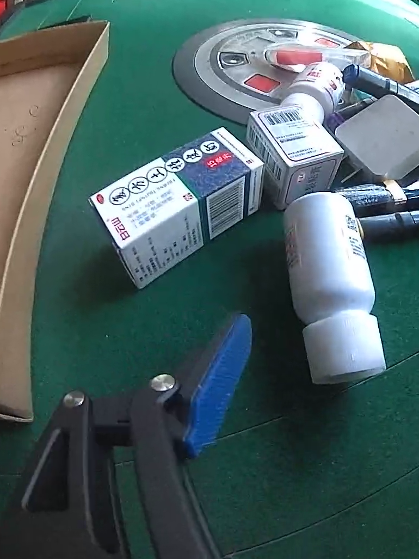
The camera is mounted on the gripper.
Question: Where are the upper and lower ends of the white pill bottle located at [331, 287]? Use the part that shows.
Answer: [314, 193] and [350, 381]

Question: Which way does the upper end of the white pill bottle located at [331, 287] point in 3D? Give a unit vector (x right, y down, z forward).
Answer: (-0.03, -0.94, 0.34)

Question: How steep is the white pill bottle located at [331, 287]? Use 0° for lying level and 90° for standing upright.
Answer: 7 degrees.

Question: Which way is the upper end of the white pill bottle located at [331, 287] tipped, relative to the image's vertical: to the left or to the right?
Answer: Left.

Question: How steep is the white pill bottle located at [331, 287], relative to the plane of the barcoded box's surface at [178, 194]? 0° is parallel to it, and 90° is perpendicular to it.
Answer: 6 degrees.

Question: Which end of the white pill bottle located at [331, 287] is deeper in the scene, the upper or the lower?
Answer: Upper.

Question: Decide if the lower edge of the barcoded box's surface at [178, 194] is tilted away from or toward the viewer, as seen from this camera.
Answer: Toward.

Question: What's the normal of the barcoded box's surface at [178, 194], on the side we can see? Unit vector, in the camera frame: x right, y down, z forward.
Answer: (-0.04, -0.44, -0.90)

